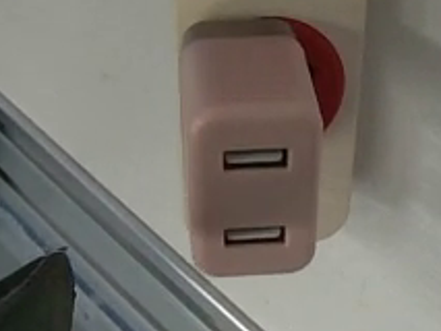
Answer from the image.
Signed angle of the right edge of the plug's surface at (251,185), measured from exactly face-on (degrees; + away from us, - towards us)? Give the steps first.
Normal (right, down, forward): x=0.02, y=0.46, z=-0.89
Result: 4
